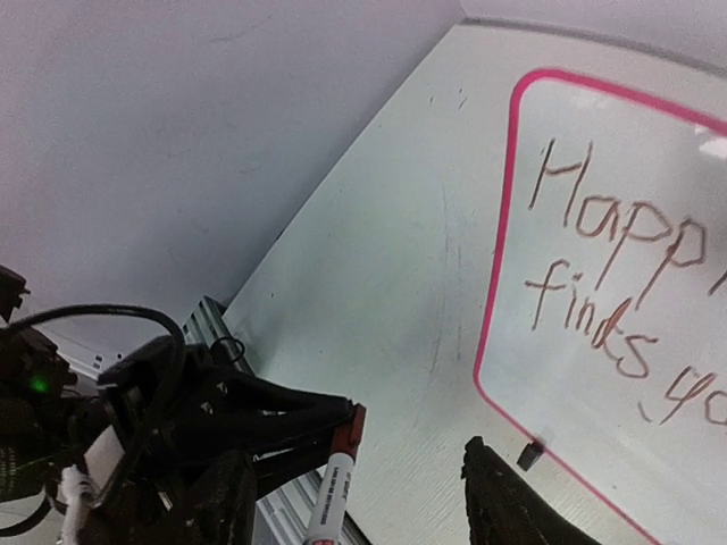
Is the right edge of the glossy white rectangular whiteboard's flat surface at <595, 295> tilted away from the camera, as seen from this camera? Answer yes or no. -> no
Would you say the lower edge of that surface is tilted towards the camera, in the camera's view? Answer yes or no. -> no
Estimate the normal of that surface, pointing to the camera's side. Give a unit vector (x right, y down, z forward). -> [-0.80, 0.41, -0.43]
